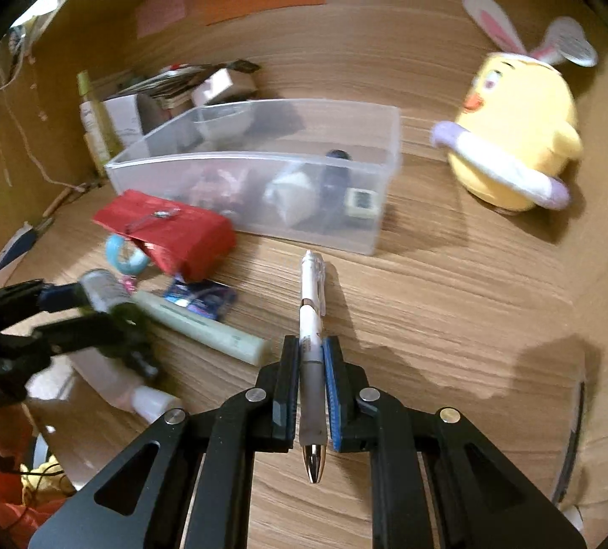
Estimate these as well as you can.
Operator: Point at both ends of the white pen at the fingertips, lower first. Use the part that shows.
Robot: (312,483) and (311,250)
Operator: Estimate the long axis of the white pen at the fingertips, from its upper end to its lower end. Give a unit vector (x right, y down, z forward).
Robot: x=-0.01, y=0.65, z=-0.76
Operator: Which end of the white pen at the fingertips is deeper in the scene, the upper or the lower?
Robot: Upper.
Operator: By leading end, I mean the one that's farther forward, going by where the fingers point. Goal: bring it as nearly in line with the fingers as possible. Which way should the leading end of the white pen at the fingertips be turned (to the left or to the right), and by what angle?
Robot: 0 degrees.
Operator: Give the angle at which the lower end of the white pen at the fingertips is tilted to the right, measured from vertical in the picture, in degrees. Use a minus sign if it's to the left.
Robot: 0
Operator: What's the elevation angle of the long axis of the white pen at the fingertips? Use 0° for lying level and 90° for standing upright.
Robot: 10 degrees.
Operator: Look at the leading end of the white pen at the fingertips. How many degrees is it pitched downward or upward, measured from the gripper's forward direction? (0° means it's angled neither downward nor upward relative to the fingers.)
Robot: 27 degrees up.
